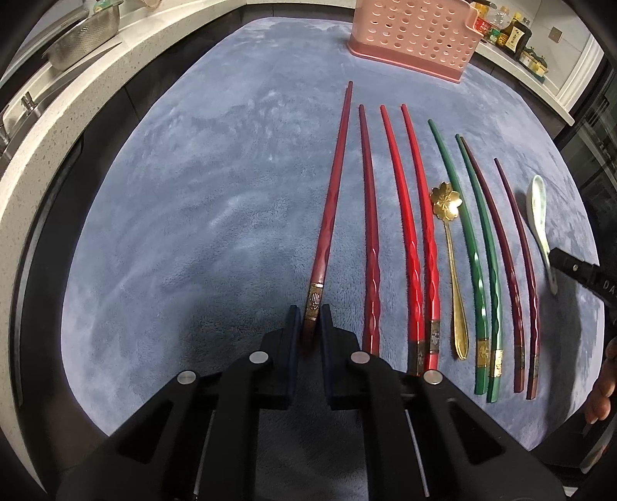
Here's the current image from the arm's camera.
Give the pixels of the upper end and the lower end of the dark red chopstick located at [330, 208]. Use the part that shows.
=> [350, 81] and [307, 337]
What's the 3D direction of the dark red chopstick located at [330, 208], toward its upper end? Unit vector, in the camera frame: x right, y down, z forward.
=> [0.18, -0.92, 0.36]
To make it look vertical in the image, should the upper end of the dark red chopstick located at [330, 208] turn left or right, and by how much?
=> turn it 10 degrees left
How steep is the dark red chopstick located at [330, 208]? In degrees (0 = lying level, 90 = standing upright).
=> 0 degrees
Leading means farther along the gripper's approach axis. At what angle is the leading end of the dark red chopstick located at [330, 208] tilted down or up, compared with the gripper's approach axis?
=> 54 degrees up
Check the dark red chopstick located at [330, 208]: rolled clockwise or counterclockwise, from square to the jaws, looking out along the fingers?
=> clockwise
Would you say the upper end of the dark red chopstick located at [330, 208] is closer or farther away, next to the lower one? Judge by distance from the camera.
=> farther away
